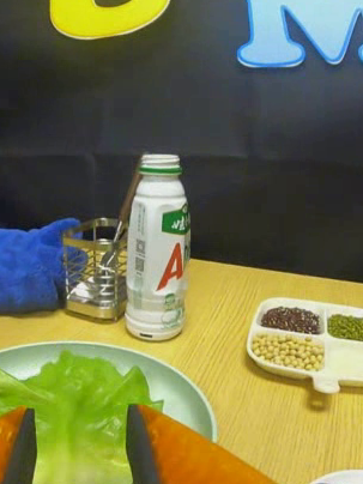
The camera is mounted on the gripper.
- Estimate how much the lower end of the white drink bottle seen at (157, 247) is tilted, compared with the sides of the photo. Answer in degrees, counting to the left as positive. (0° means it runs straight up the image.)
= 3
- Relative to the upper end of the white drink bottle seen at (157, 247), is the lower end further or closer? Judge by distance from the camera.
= Further.
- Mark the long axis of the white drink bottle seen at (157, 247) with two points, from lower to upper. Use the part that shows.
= (150, 339) and (161, 154)
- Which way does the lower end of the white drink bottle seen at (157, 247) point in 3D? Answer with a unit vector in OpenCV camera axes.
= (-0.06, 0.97, 0.22)
